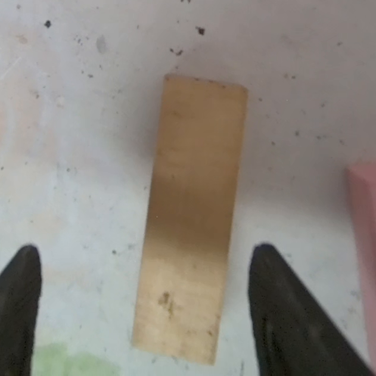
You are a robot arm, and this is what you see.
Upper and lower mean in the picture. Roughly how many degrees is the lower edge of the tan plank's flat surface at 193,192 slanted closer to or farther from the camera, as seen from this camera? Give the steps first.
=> Normal (right, down, forward): [0.00, 0.32, -0.95]
Result: farther by 19°
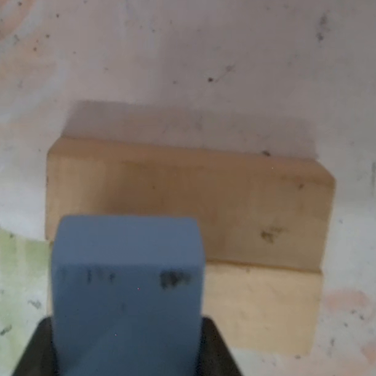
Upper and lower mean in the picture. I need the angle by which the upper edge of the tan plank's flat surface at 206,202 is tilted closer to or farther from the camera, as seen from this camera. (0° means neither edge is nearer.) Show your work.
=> Normal (right, down, forward): [0.06, 0.38, -0.92]
Result: closer by 24°
